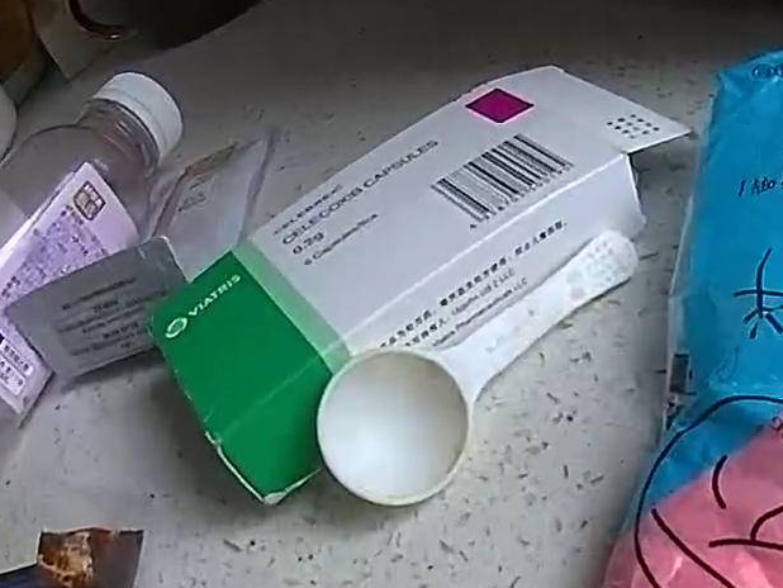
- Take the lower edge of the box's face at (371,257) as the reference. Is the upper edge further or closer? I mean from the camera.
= Further
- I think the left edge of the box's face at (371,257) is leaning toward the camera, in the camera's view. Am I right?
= No
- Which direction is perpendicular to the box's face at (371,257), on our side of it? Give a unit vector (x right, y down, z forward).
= x=-0.34, y=-0.68, z=-0.65
